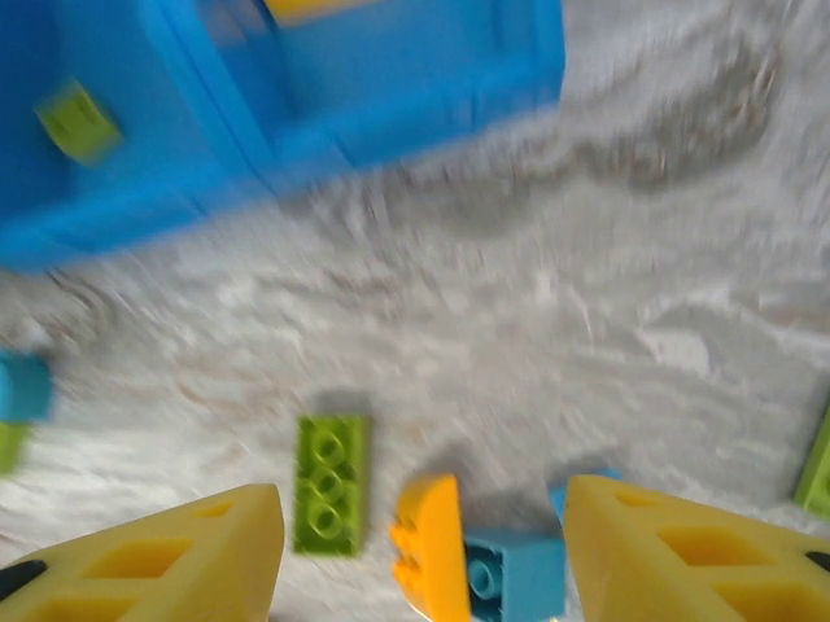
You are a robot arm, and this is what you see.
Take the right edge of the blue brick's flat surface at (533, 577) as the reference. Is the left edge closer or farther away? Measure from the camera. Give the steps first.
Normal (right, down, forward): (0.51, -0.17, -0.84)
Result: closer
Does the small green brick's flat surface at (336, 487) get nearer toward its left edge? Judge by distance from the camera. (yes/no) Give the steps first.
Normal (right, down, forward): (-0.17, -0.22, -0.96)
Result: no
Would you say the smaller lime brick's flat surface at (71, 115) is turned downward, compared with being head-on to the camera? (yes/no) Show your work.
Normal (right, down, forward): (-0.06, -0.20, -0.98)
Result: no
